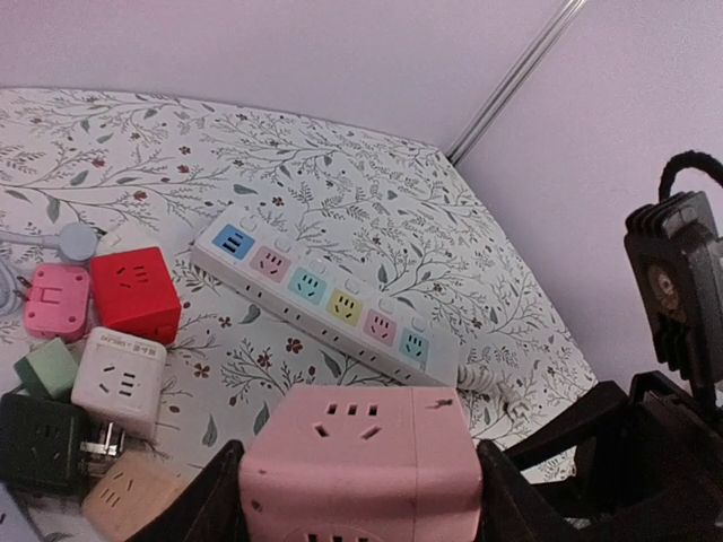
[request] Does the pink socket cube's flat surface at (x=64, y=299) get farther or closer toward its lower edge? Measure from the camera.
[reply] closer
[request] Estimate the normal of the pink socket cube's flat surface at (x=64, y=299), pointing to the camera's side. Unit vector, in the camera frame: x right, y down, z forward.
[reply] (0.47, -0.57, -0.67)
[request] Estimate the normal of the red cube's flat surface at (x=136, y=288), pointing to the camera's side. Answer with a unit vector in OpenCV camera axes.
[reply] (0.48, -0.60, -0.64)
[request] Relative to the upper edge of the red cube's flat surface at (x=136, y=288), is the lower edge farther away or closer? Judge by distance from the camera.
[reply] closer
